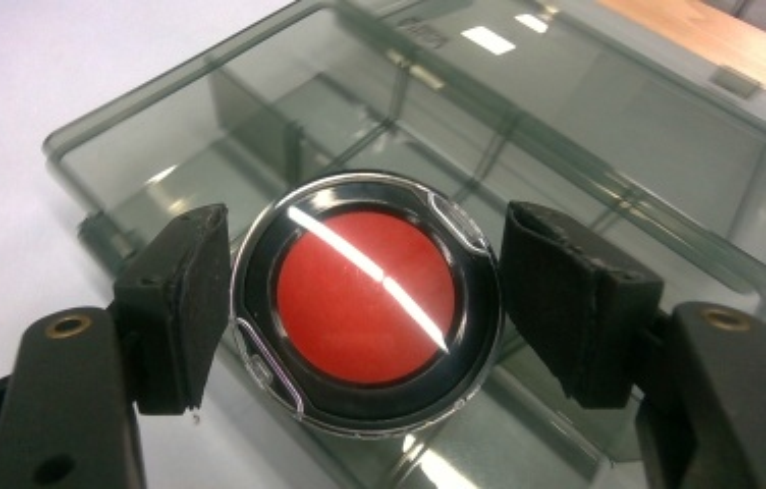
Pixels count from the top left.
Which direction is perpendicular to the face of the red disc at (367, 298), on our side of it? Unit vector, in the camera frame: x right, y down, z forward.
(0.07, -0.34, -0.94)
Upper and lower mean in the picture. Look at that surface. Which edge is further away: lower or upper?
upper
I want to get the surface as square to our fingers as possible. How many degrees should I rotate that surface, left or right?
turn it right by 3 degrees
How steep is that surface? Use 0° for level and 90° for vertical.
10 degrees
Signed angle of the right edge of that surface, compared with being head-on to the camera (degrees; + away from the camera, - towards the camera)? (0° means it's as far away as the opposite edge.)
2
